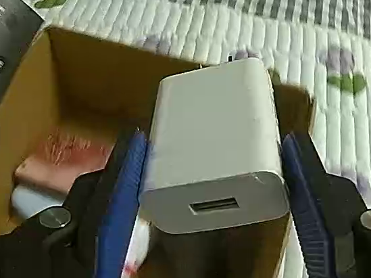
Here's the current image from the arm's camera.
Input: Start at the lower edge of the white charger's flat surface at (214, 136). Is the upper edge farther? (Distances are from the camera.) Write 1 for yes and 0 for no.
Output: 1
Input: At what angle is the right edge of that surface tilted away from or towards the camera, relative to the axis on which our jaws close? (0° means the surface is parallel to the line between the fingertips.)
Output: 14° towards
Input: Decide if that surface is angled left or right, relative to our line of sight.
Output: Left
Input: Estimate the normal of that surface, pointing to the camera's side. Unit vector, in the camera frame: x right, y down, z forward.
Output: (-0.27, -0.70, -0.66)
